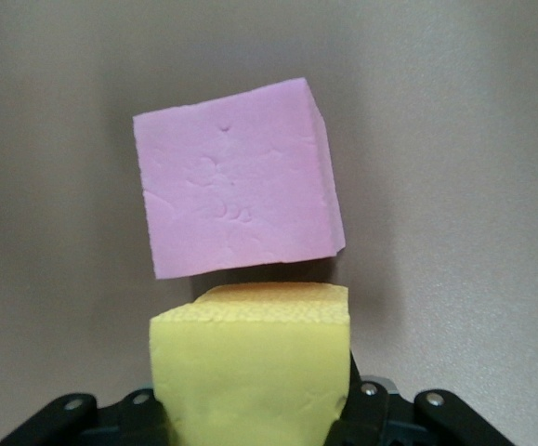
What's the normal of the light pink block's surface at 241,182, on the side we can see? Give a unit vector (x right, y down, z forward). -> (-0.25, -0.01, -0.97)
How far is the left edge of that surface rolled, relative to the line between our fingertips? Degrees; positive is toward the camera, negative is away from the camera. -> -10
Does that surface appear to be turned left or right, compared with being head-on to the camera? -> Left.
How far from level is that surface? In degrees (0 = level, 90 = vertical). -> 0°.
